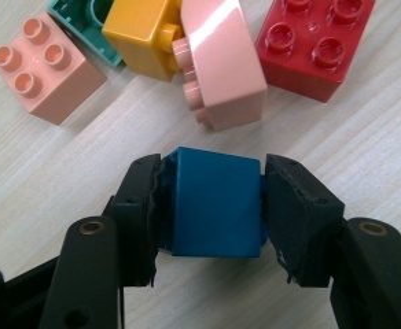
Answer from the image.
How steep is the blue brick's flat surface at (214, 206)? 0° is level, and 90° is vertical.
23 deg
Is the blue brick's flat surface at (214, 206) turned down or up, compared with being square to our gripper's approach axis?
up
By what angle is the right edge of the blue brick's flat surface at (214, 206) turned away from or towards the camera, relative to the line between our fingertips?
away from the camera by 12 deg
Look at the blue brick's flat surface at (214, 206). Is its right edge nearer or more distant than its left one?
more distant
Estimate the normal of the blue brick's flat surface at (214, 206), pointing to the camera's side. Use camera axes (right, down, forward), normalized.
[0.24, -0.13, -0.96]
